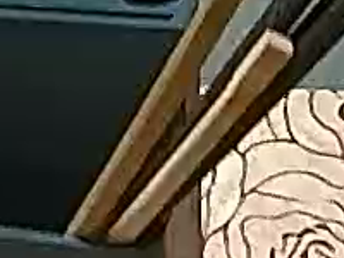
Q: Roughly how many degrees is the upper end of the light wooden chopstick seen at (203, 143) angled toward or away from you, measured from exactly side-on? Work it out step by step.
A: Ends: upper (291, 40); lower (113, 245)
Axis, lower to upper (right, down, forward): [0.49, -0.60, -0.63]
Result: 39 degrees toward
